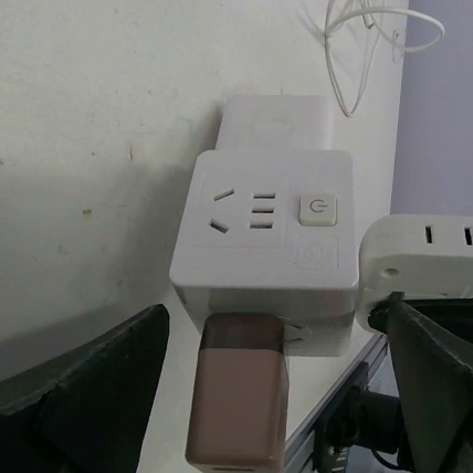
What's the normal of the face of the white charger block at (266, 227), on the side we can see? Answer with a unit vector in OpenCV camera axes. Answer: [-0.17, -0.59, -0.79]
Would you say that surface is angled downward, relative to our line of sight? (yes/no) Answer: no
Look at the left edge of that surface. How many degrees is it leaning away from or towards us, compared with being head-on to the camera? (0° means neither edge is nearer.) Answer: away from us by 8°
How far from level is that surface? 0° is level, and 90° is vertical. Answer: 79°
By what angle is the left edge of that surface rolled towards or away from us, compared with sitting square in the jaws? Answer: away from us by 4°
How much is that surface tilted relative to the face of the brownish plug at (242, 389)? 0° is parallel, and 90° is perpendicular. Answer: 4°
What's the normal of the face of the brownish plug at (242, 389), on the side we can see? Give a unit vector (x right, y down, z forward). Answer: [-0.13, -0.55, -0.83]
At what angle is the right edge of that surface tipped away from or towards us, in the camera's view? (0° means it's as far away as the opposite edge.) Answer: towards us by 7°
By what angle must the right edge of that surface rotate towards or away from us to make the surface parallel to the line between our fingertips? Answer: turn it away from us by 1°
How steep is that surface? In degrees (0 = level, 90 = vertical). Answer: 76°
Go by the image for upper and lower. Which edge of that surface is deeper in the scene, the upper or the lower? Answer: the upper edge
